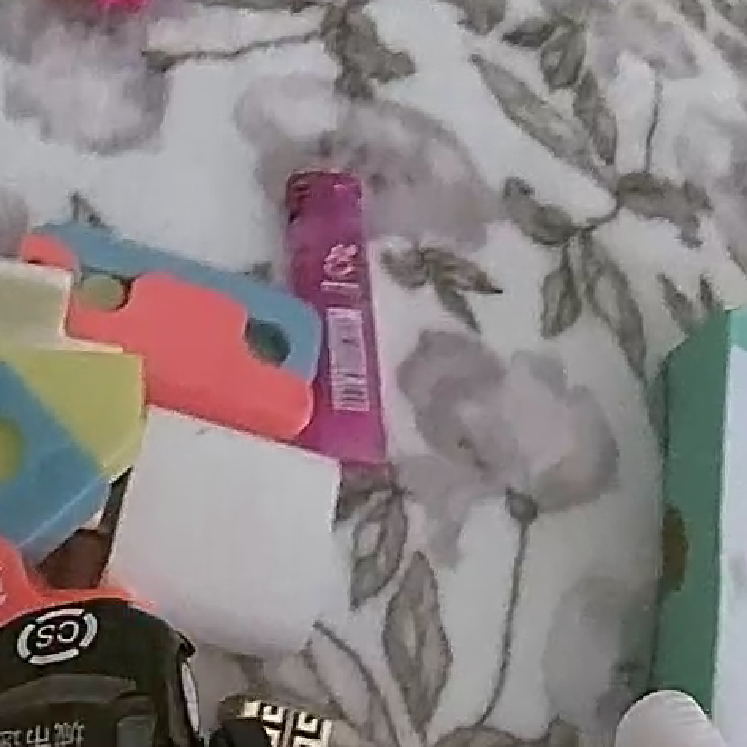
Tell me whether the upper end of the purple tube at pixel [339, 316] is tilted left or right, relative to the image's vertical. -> left
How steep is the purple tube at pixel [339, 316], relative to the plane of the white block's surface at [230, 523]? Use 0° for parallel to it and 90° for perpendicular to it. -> 0 degrees
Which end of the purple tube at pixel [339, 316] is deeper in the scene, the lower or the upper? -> upper
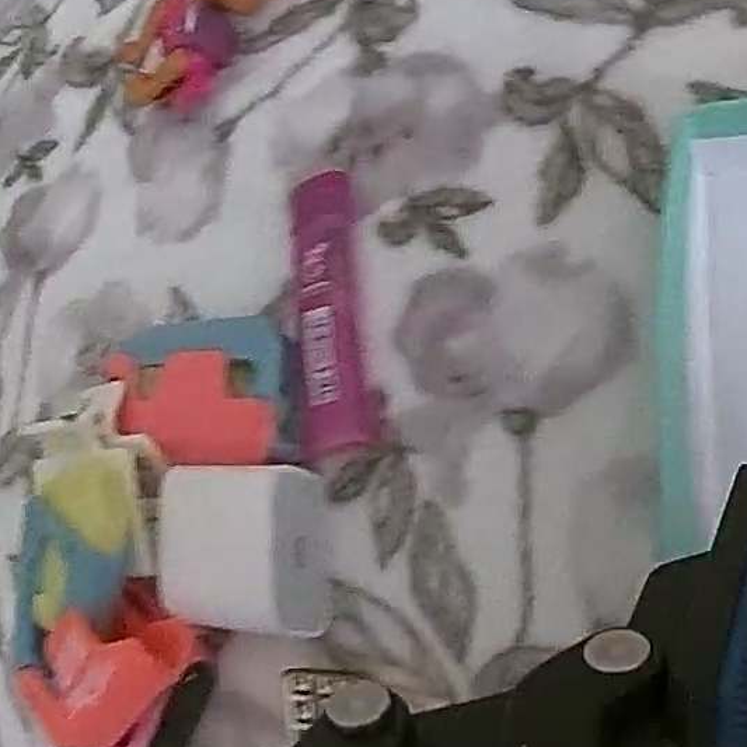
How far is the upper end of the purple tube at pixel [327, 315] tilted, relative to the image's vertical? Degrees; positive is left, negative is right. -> 3
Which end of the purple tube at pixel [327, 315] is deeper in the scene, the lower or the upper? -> upper
